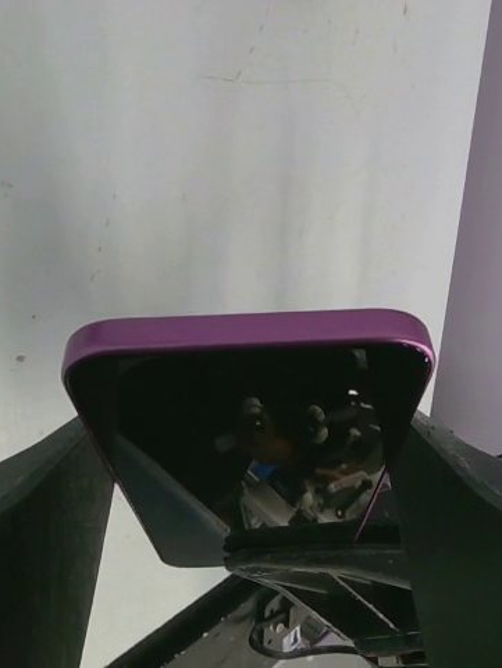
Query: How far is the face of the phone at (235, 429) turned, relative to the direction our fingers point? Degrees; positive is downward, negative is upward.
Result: 1
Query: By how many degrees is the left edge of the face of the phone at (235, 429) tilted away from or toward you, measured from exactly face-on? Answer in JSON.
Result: {"direction": "toward", "degrees": 5}
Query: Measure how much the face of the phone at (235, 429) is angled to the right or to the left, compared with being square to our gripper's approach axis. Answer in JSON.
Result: {"direction": "right", "degrees": 3}
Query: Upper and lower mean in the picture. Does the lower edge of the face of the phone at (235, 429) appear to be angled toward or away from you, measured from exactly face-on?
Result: away
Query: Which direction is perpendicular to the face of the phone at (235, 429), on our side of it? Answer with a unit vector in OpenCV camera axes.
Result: (0.05, 0.77, -0.63)
